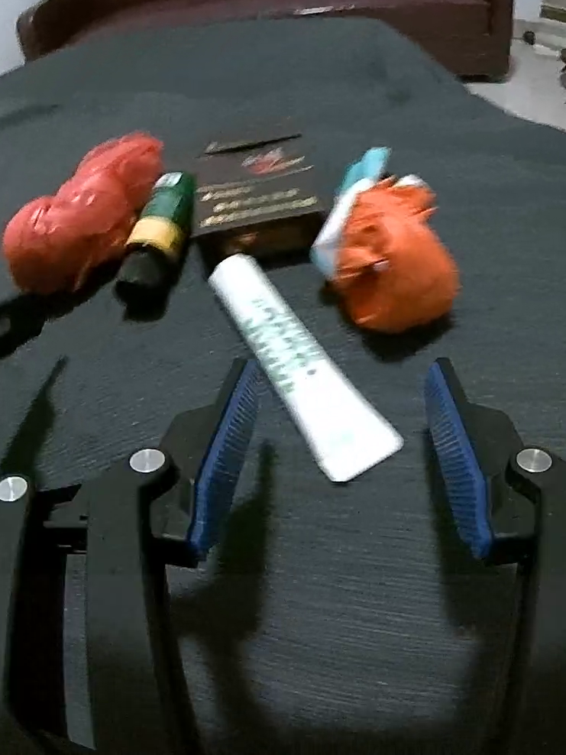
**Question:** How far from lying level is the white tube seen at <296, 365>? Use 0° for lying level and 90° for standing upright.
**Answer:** 6°

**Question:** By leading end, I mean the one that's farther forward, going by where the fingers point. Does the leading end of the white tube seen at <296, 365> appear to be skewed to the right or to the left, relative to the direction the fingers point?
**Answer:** left

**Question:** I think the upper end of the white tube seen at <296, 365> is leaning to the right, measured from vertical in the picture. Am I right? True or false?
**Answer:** false

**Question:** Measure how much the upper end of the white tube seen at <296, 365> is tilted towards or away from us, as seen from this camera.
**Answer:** away by 29°

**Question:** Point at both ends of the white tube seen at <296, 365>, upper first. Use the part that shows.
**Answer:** <226, 258> and <370, 469>

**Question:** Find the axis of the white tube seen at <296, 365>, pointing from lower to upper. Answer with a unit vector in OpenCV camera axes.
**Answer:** (-0.49, -0.75, 0.44)

